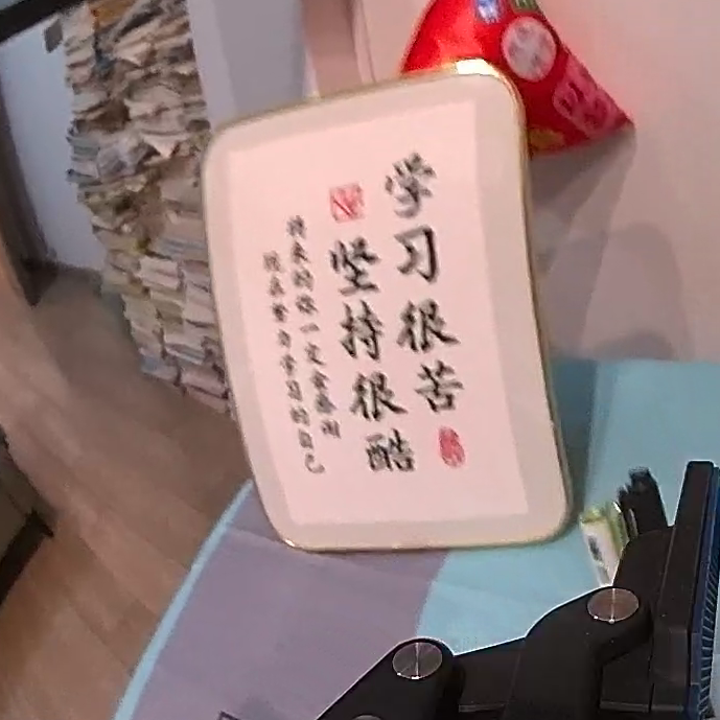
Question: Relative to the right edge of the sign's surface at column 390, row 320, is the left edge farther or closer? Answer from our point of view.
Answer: Farther.

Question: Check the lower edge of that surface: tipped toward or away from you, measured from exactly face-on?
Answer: Away.

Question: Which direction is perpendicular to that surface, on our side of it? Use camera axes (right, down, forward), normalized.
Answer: x=-0.42, y=0.23, z=-0.88

